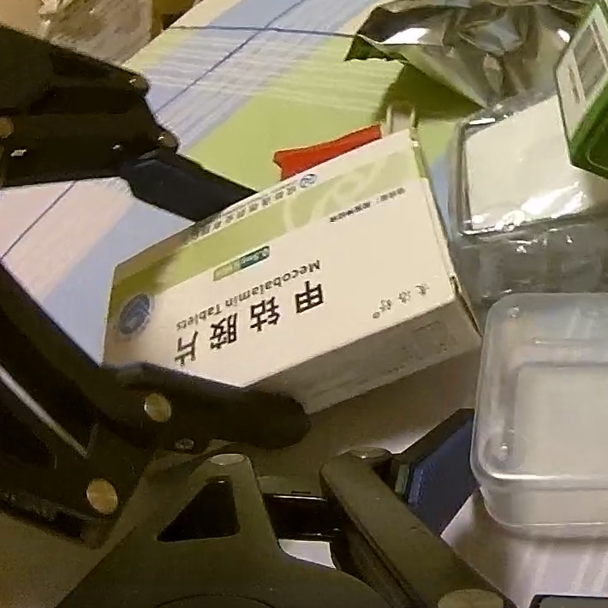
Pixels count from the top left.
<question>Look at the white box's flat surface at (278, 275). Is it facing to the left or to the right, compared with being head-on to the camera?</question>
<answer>to the left</answer>
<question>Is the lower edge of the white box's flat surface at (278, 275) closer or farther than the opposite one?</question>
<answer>closer</answer>
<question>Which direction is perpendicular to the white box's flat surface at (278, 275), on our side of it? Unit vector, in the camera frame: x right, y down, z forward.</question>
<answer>[-0.46, -0.54, -0.70]</answer>
